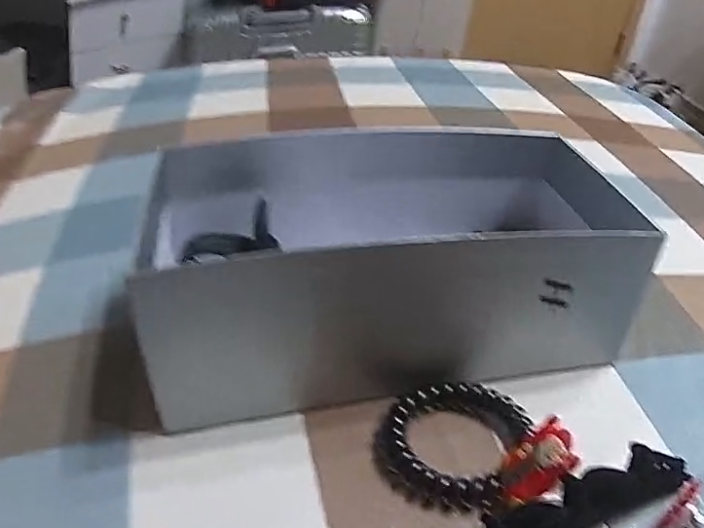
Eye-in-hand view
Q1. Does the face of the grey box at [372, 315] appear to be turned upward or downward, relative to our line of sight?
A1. downward

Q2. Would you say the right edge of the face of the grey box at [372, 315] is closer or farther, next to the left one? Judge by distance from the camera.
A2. farther

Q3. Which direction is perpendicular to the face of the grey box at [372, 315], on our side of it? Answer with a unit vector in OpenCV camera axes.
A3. x=0.19, y=0.54, z=-0.82

